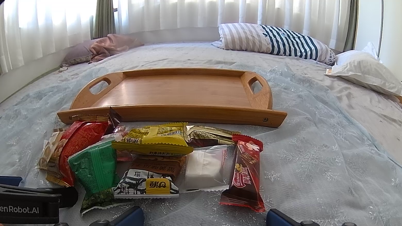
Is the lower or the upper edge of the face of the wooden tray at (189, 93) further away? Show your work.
Normal (right, down, forward): (0.01, -0.91, -0.41)
Result: the upper edge
